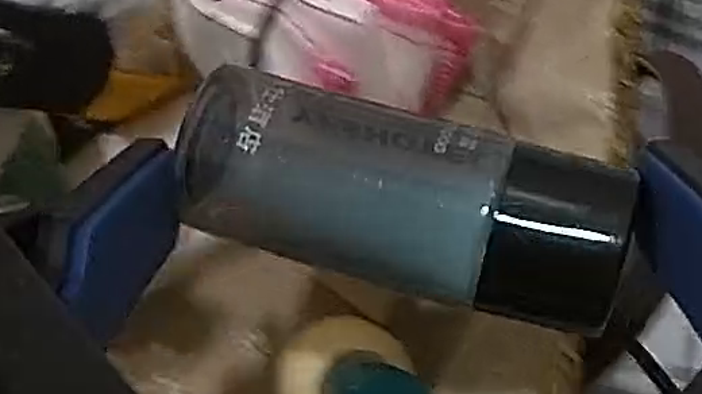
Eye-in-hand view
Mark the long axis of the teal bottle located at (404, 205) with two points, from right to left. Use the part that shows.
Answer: (634, 261) and (176, 138)
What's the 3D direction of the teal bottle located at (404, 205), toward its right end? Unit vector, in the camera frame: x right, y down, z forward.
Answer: x=0.95, y=0.27, z=-0.18
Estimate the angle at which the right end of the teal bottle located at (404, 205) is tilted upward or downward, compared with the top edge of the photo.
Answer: 15 deg down.
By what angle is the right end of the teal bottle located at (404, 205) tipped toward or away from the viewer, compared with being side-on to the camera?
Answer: 8 deg toward.
